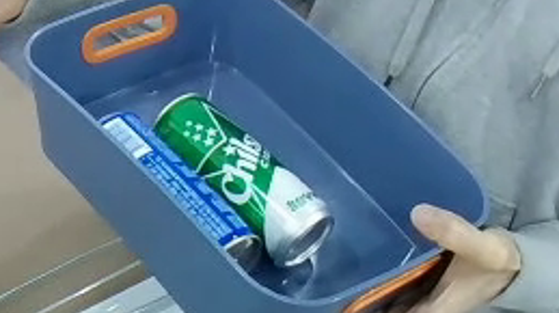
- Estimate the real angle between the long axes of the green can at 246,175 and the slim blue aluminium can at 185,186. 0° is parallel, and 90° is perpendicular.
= 1 degree.
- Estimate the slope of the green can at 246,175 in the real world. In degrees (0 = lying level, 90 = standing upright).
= 3 degrees.
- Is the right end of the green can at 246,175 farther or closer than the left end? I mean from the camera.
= Closer.
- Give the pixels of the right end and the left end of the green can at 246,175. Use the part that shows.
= 320,247 and 169,105
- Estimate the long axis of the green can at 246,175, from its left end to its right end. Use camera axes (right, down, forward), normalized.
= x=0.67, y=0.63, z=-0.40
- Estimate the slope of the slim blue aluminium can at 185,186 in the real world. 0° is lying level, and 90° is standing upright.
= 4 degrees.
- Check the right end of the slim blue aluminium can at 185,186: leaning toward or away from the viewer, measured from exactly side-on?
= Toward.
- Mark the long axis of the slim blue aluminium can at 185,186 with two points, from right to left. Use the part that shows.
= 259,261 and 108,113
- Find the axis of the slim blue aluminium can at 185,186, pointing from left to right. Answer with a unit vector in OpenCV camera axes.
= x=0.67, y=0.64, z=-0.38
